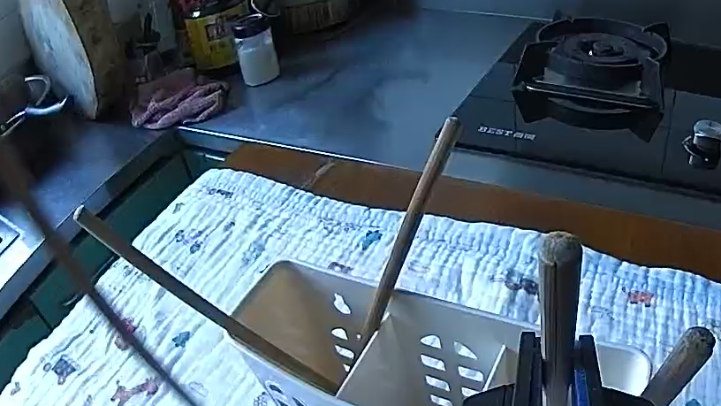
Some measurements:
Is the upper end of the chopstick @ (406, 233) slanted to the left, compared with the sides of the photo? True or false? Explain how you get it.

Ends: upper (454, 117); lower (361, 351)
Result: false

